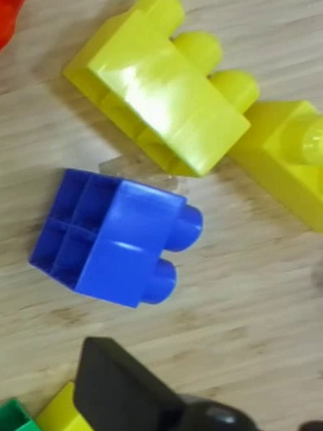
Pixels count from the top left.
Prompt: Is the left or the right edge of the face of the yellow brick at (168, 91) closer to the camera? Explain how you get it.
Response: Normal (right, down, forward): [0.52, 0.18, -0.83]
Result: the left edge

